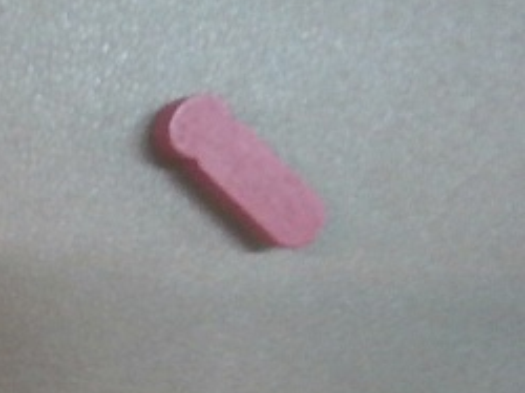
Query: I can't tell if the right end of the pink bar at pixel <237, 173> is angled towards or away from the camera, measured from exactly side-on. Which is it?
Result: Away
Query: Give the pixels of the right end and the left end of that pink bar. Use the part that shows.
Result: <312, 242> and <163, 106>
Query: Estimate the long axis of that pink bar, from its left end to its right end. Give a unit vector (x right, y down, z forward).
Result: x=0.67, y=0.65, z=0.36
